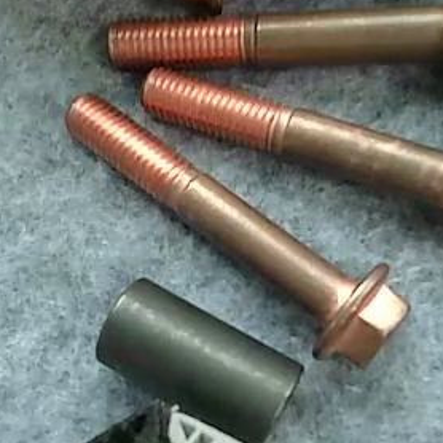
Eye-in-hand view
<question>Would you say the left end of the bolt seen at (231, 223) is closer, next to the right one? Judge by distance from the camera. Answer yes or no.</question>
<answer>No</answer>
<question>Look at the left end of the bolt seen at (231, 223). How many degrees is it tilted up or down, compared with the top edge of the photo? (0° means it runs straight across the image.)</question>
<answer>Up by 36 deg</answer>
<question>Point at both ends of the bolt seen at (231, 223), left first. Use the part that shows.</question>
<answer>(69, 106) and (389, 337)</answer>
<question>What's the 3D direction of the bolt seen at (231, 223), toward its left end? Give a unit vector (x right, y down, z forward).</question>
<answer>(-0.77, -0.55, 0.31)</answer>
